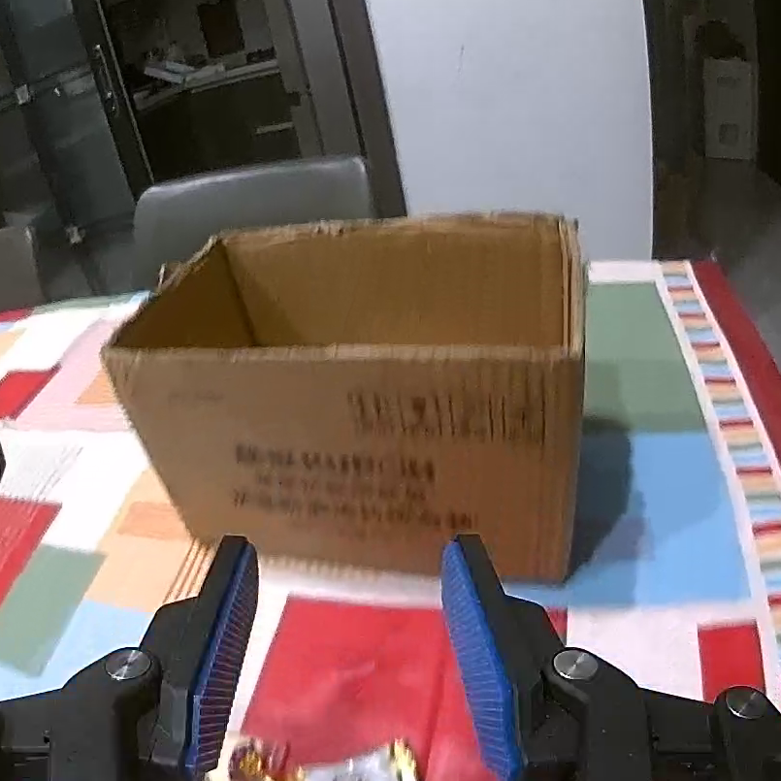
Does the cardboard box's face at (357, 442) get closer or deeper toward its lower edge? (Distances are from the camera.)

deeper

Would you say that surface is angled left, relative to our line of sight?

yes

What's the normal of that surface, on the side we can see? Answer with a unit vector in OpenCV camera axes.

[-0.24, 0.62, -0.74]

